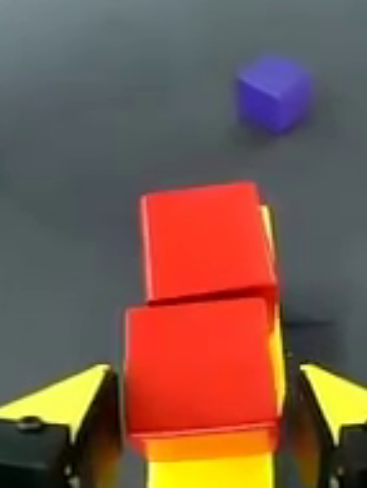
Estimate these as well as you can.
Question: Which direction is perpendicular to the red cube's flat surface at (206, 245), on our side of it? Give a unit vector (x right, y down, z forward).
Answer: (-0.12, -0.50, -0.86)

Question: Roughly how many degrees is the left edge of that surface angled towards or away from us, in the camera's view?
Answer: 5° away from us

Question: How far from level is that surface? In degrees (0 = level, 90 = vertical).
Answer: 3°

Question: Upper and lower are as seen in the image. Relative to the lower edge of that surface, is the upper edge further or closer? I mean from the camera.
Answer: further

